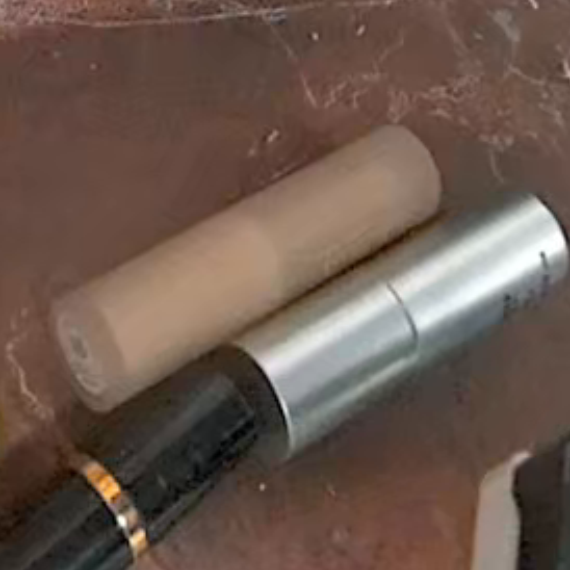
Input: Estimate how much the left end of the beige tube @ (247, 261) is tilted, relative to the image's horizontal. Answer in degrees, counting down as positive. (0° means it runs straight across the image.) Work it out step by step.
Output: Ends: left (64, 367); right (431, 156)
Result: 30
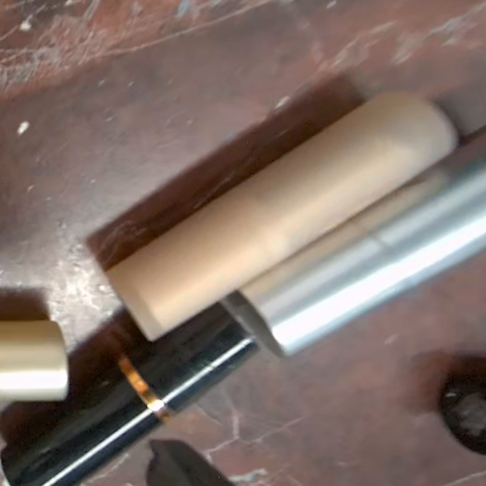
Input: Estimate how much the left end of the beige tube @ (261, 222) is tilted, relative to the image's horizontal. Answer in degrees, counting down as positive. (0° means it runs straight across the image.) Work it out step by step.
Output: Ends: left (125, 307); right (440, 110)
Result: 32
